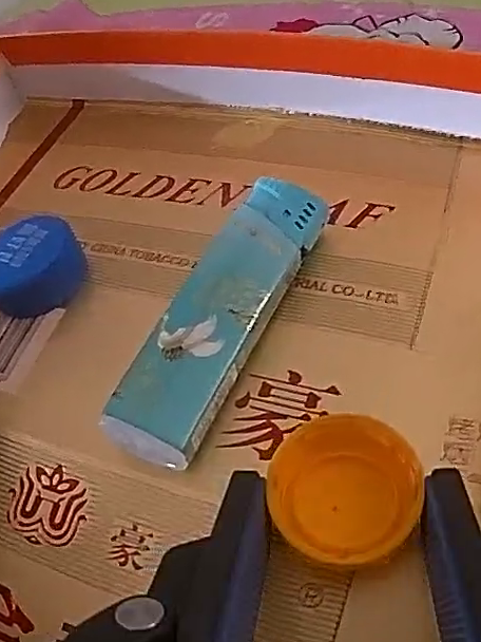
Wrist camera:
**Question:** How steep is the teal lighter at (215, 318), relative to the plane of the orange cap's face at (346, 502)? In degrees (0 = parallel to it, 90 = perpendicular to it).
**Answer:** 13°.

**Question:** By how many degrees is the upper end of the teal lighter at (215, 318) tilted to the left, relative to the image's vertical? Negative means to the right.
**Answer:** -33

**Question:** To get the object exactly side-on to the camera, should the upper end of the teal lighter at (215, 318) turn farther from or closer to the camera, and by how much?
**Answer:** Turn it closer to the camera by 30°.

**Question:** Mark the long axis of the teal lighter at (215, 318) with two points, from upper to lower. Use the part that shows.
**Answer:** (303, 186) and (131, 453)

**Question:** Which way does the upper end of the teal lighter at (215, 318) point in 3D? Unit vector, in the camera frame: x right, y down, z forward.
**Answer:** (0.46, -0.74, 0.49)

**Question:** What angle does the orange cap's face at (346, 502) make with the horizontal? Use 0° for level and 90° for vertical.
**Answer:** 15°.

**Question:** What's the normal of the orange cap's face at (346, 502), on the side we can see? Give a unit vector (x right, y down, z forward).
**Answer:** (-0.13, -0.38, -0.92)

